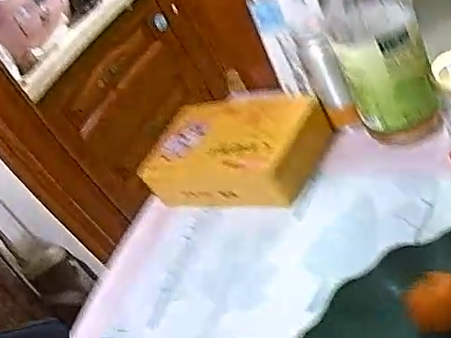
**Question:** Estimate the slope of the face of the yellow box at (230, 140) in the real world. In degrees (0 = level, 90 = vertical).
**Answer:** 1°

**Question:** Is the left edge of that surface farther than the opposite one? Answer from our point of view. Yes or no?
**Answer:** yes

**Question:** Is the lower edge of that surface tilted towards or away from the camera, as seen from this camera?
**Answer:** towards

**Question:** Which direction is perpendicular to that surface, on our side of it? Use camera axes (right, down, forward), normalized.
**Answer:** x=-0.49, y=-0.67, z=-0.55

